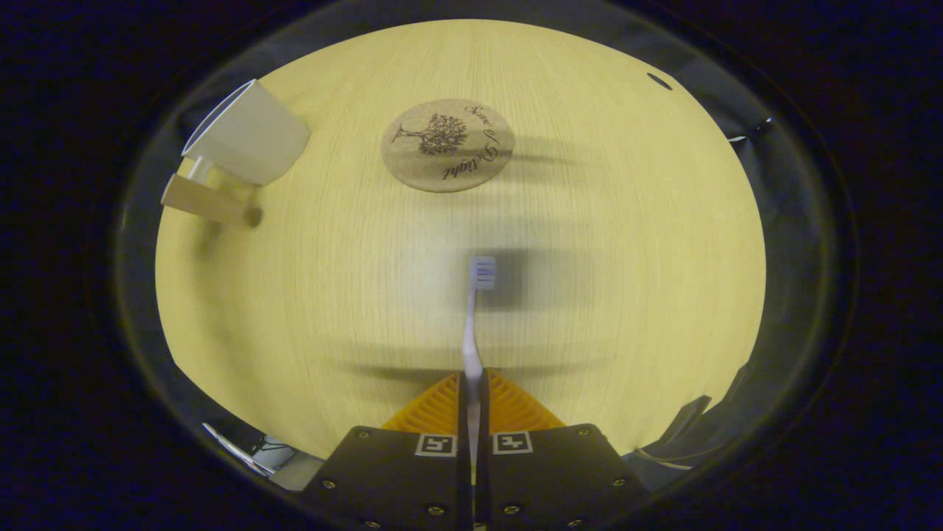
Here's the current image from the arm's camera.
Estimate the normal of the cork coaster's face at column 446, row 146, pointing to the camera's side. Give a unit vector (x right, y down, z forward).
(0.10, -0.02, -0.99)
